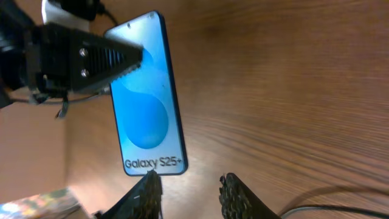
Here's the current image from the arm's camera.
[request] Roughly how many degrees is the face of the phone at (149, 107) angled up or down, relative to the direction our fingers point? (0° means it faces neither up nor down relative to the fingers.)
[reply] up by 22°
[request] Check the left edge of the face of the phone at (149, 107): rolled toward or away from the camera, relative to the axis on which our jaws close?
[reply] away from the camera
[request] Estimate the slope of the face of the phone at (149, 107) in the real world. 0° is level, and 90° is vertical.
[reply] 21°
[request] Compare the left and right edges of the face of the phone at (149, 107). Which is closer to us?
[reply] the right edge
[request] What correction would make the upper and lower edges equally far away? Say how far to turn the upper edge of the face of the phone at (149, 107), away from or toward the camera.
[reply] turn it away from the camera by 3°
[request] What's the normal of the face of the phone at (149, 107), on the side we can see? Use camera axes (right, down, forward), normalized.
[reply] (-0.36, 0.05, -0.93)
